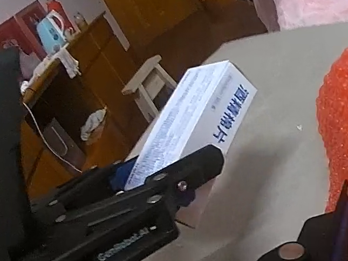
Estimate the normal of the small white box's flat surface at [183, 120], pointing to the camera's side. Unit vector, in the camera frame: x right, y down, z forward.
[-0.71, -0.54, -0.45]
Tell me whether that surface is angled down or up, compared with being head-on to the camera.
up
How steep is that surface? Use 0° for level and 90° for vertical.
10 deg
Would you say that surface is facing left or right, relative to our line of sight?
left
